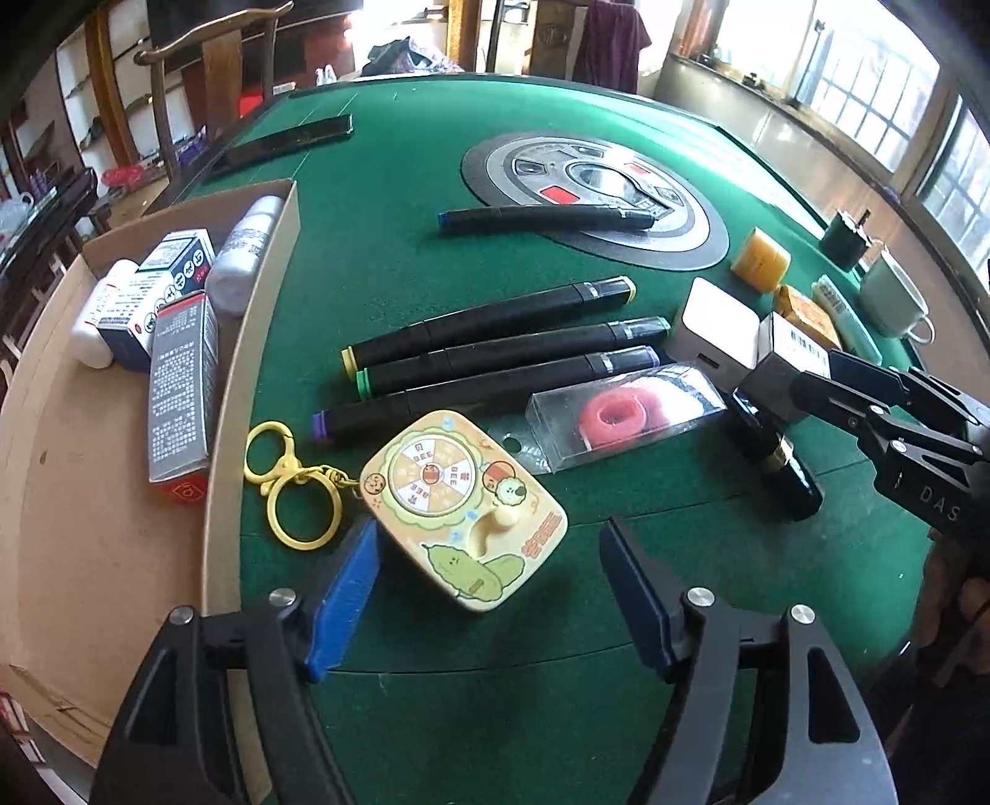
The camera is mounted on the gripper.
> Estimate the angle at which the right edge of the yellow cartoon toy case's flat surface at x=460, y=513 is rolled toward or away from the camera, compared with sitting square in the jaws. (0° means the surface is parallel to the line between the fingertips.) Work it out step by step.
Normal (right, down, forward): (0.07, -0.51, -0.86)
Line between the fingertips: (1.00, 0.01, 0.02)
Result: 3° away
